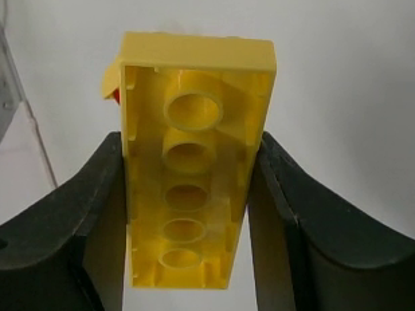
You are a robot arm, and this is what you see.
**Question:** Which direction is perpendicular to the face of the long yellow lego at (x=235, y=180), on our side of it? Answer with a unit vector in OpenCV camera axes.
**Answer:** (0.02, 0.74, -0.67)

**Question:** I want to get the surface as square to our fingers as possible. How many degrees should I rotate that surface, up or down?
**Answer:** Turn it down by 11 degrees

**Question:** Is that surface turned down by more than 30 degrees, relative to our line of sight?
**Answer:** Yes

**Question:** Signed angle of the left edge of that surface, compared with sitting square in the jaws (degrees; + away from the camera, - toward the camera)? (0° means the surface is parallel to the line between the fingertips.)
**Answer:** 0

